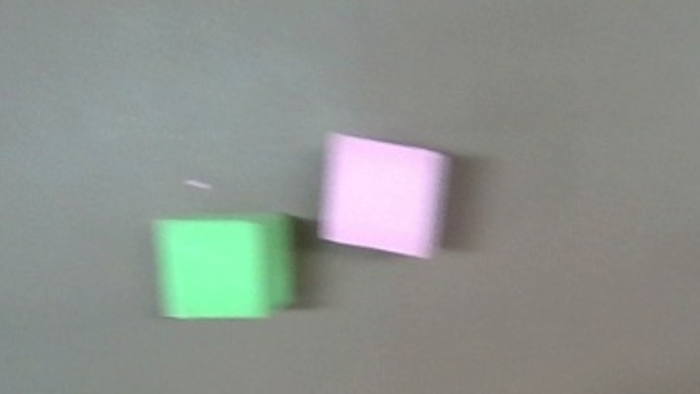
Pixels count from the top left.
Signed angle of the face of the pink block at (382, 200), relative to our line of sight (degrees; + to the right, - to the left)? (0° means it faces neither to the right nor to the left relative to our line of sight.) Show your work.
Normal (right, down, forward): x=-0.23, y=0.05, z=-0.97
Result: -11
